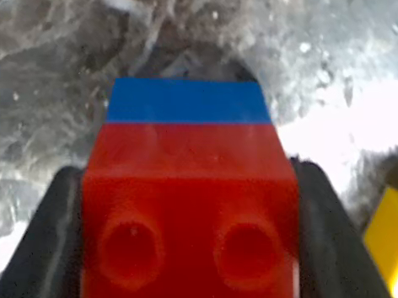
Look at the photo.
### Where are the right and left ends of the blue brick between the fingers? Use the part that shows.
(270, 103) and (107, 101)

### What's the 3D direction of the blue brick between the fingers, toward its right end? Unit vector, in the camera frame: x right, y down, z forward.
(1.00, 0.01, 0.05)

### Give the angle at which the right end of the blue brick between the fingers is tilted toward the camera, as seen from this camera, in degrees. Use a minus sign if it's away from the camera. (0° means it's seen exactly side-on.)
-2

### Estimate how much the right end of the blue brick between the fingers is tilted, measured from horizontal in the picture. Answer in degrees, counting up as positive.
-1

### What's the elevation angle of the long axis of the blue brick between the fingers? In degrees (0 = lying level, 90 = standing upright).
0°

